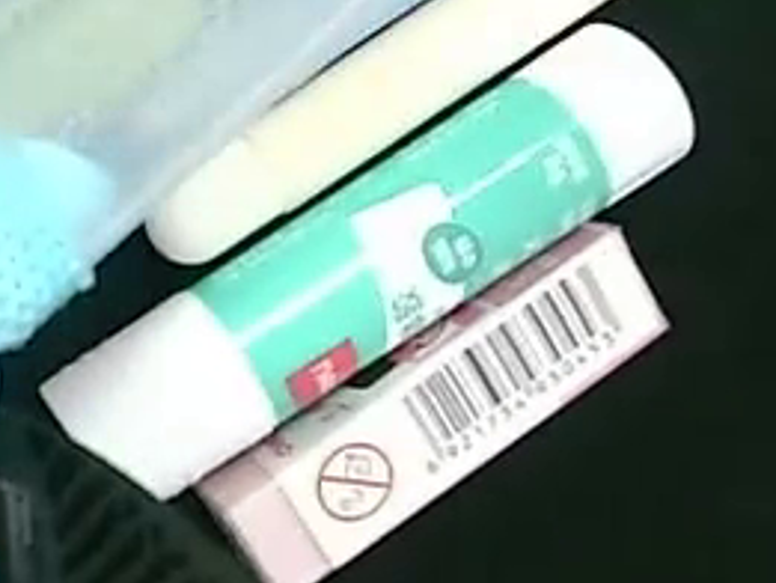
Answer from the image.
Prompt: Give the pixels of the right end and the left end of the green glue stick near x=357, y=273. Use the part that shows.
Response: x=668, y=68 and x=81, y=455

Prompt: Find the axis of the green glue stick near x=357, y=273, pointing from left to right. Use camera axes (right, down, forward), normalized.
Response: (0.79, -0.54, 0.30)

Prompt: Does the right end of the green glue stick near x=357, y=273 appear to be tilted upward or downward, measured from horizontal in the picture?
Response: Upward

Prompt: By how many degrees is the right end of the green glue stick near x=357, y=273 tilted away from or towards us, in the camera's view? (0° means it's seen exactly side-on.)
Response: 18° away from us

